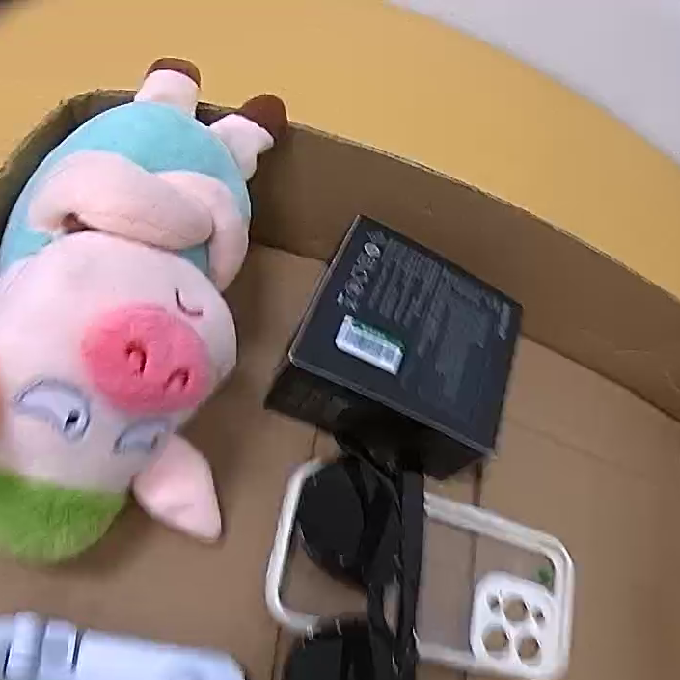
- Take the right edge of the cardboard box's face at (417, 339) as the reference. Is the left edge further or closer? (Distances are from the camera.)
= closer
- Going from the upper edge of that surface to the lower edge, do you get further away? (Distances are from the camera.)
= no
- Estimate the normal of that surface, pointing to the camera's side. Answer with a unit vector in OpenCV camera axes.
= (0.36, -0.50, -0.79)
